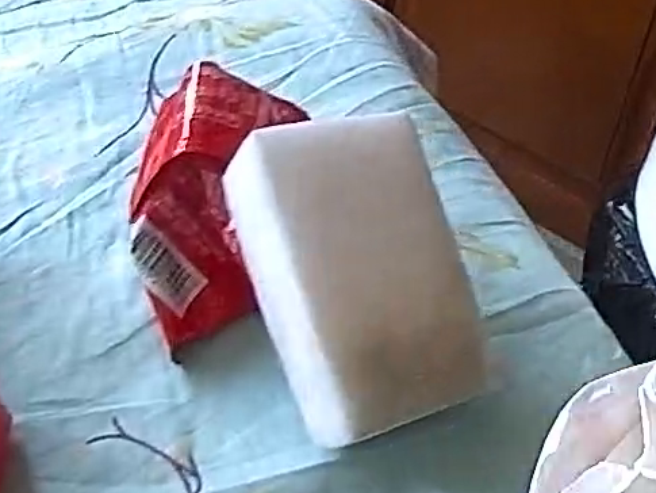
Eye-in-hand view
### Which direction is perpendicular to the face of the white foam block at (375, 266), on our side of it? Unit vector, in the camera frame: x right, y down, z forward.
[0.36, -0.31, -0.88]

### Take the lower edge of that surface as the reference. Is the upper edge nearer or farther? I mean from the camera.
farther

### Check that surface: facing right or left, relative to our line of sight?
right

